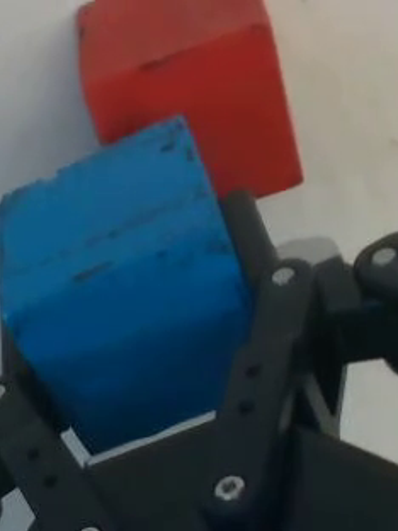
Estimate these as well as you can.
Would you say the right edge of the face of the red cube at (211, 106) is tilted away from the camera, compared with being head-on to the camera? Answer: Yep.
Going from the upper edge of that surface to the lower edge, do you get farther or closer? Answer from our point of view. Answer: Farther.
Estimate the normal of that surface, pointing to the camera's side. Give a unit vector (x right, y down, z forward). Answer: [0.13, 0.57, -0.81]
